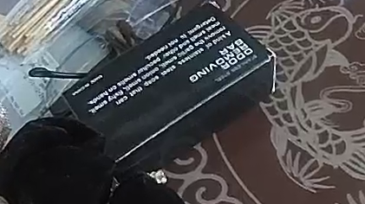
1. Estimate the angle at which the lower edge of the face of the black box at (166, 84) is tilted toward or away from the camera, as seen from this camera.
toward the camera by 38 degrees
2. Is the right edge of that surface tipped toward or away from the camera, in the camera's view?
toward the camera
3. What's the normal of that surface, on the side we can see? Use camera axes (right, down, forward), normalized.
(-0.19, -0.58, -0.80)
